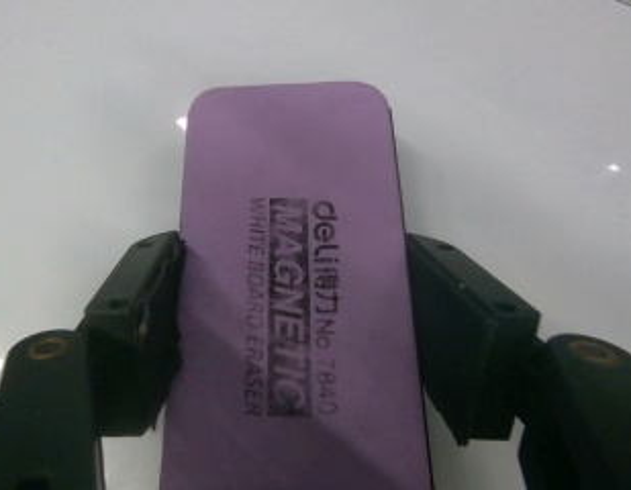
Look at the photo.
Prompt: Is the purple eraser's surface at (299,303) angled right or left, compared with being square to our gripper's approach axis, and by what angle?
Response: 8° left.

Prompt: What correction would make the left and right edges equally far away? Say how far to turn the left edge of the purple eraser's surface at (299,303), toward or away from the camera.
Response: Turn it 1° away from the camera.

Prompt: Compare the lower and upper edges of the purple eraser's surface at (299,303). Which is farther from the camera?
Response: Upper.

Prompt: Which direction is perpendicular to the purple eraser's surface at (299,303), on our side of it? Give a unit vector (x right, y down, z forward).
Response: (0.05, -0.33, -0.94)

